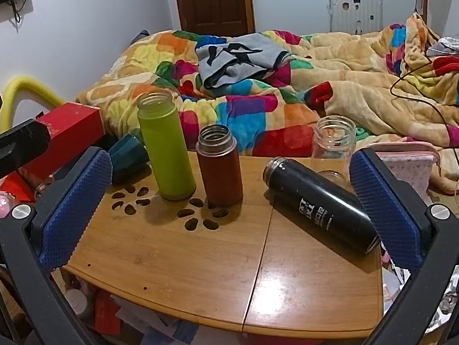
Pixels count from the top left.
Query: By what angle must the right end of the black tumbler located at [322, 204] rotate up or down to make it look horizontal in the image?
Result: turn it up by 35°
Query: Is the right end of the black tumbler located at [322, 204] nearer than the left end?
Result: yes
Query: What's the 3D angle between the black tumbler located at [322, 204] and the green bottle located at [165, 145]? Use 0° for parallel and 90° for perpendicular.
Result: 85°
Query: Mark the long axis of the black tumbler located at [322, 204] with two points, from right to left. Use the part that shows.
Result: [378, 242] and [267, 163]
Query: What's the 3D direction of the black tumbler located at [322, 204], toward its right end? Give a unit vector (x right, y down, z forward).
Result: x=0.56, y=0.54, z=-0.63
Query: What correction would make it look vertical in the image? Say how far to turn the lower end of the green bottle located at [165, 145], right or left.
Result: turn it left by 14°
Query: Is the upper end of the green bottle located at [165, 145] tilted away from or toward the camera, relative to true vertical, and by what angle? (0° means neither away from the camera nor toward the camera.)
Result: away by 4°
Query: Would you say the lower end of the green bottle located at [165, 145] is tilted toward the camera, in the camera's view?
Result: no
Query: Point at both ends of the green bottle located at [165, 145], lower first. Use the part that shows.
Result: [180, 199] and [152, 91]
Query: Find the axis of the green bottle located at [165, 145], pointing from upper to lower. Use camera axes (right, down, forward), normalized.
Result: x=0.11, y=0.78, z=0.61
